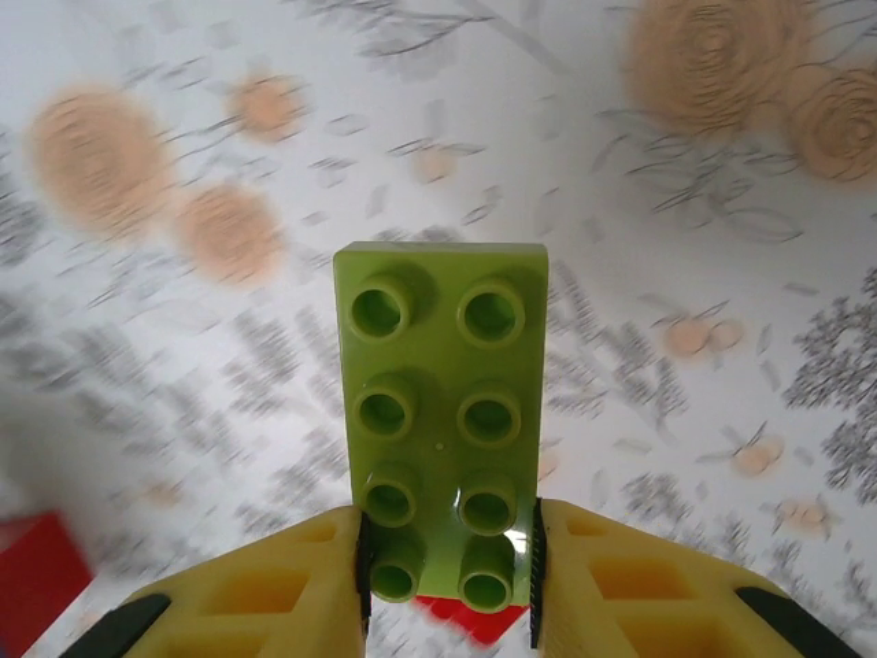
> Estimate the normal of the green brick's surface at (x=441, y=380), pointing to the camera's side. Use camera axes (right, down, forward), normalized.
(-0.10, 0.31, -0.95)
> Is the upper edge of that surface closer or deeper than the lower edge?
Closer
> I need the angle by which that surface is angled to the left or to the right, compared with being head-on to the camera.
6 degrees left
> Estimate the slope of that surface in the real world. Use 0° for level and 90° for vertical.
1 degree
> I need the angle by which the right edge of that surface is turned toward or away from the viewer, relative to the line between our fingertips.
6 degrees toward
